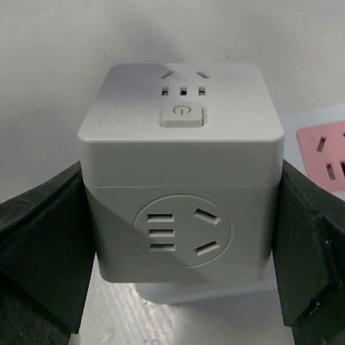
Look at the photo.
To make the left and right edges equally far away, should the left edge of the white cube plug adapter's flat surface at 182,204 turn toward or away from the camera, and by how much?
Turn it 3° toward the camera

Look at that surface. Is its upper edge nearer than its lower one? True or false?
True

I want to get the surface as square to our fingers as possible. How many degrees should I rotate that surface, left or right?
Turn it 1° left

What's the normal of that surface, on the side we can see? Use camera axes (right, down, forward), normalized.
(-0.06, 0.55, -0.84)

